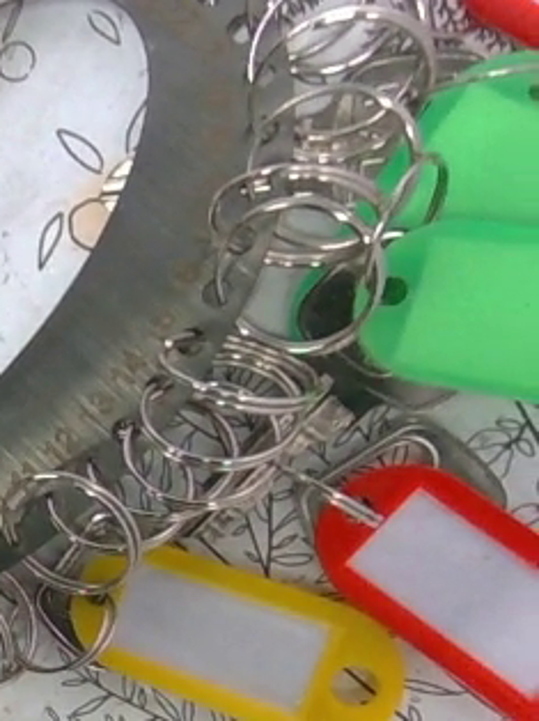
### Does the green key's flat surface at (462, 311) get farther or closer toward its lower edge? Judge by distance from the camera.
closer

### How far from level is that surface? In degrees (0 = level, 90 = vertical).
3 deg

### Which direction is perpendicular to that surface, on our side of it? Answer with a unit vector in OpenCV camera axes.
(-0.02, -0.18, -0.98)

